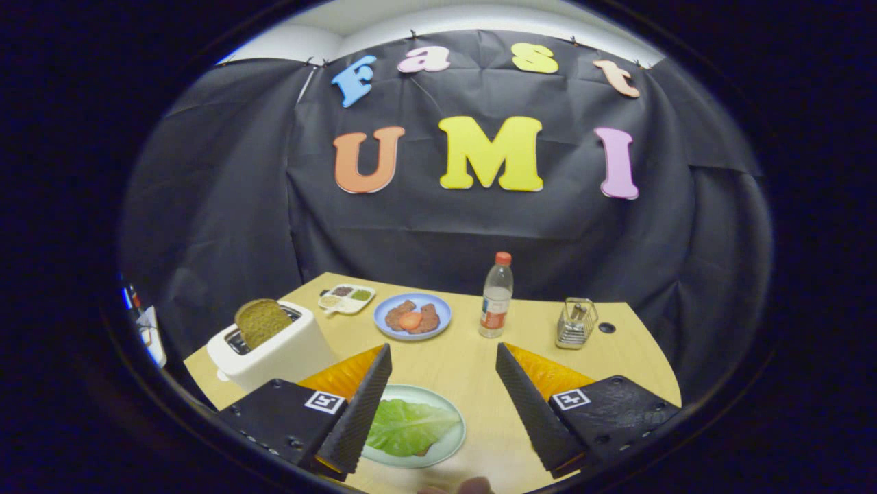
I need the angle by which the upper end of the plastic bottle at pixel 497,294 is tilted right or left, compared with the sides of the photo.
right by 10 degrees
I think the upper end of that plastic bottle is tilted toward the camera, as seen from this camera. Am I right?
yes
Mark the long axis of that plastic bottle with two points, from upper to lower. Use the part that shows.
503,251 and 488,337
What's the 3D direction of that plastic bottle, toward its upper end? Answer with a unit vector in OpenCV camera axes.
[0.04, -0.98, -0.19]
